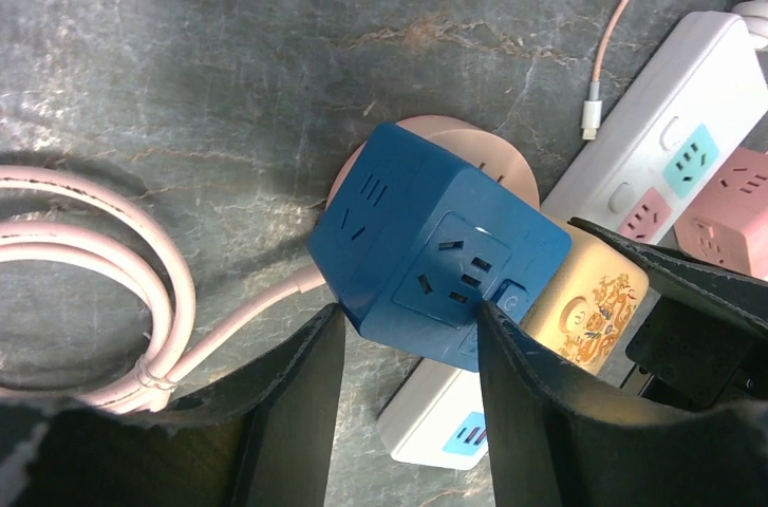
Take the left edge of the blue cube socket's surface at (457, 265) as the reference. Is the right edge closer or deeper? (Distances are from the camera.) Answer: deeper
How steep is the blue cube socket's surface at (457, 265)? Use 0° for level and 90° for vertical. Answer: 4°
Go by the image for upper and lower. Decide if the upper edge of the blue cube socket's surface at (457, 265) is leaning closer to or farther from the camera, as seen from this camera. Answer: closer
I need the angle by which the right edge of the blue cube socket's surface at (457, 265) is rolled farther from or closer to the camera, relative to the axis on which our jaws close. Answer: 25° farther
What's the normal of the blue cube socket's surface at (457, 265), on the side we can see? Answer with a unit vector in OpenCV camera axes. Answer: (0.37, 0.41, -0.83)
